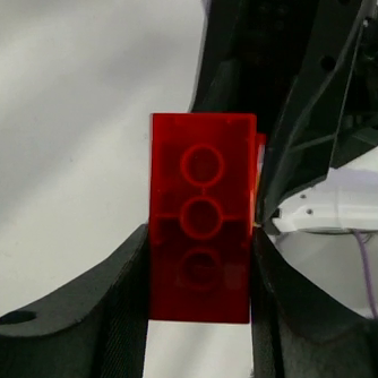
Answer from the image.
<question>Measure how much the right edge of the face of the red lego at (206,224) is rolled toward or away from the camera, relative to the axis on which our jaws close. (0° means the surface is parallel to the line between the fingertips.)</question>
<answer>toward by 1°</answer>
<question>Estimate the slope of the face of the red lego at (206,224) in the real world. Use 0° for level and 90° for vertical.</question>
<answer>68°</answer>
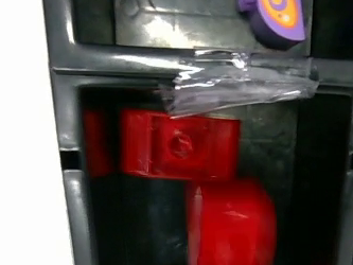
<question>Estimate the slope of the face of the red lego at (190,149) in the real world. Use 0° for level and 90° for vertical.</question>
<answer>10°</answer>
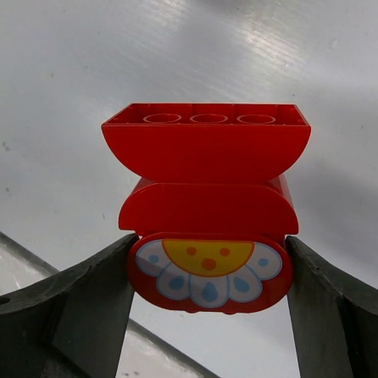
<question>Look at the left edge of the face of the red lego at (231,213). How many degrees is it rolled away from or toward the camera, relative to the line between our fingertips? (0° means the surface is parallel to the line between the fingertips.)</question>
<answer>away by 1°</answer>
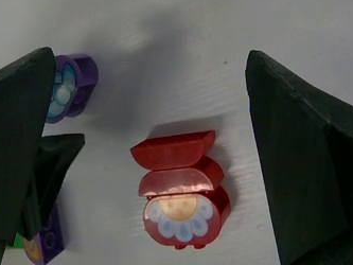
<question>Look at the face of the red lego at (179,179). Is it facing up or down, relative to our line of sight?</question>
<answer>down</answer>
